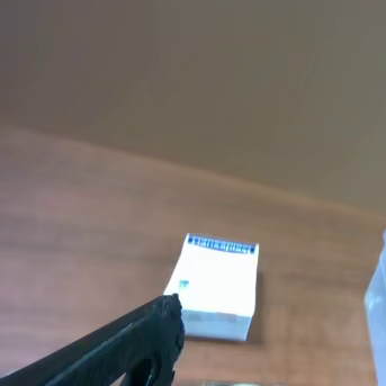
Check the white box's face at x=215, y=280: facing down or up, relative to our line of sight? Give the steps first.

Normal (right, down, forward): x=0.19, y=-0.84, z=-0.50
Result: Up

